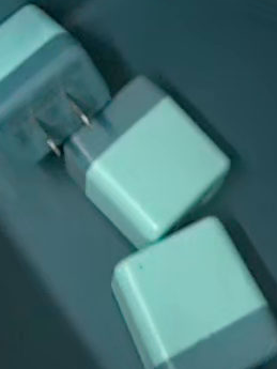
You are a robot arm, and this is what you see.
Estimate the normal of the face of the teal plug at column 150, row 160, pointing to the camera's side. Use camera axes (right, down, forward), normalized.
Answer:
x=0.08, y=-0.30, z=-0.95
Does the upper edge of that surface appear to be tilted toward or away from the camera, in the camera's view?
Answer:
away
